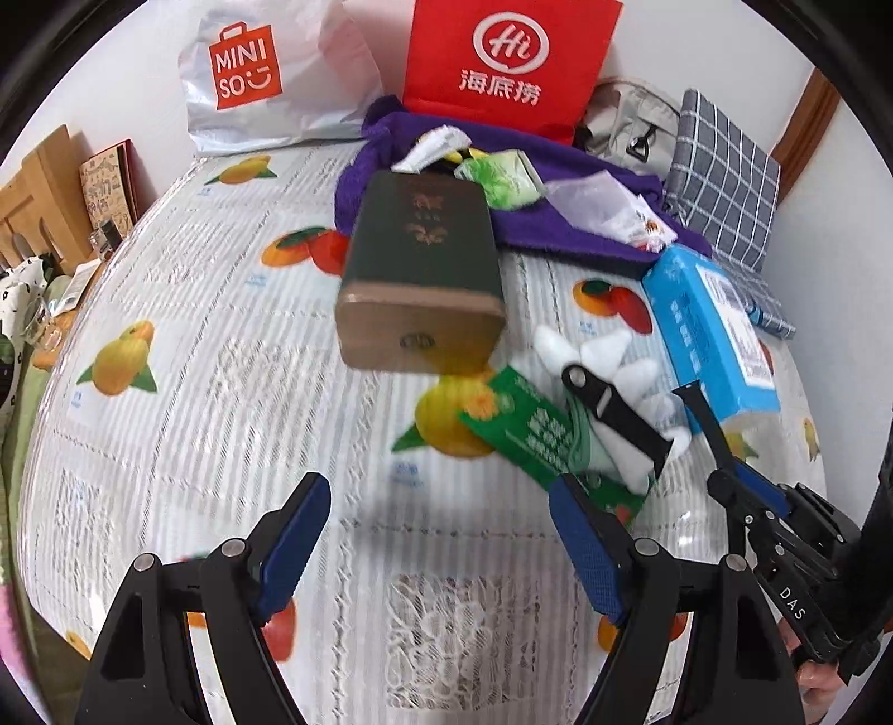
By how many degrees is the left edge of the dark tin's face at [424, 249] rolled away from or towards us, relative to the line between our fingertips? Towards by 8°.
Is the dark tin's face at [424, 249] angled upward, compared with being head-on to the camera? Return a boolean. True
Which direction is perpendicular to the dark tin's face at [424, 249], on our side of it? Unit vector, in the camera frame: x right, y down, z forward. (0.16, -0.49, -0.86)
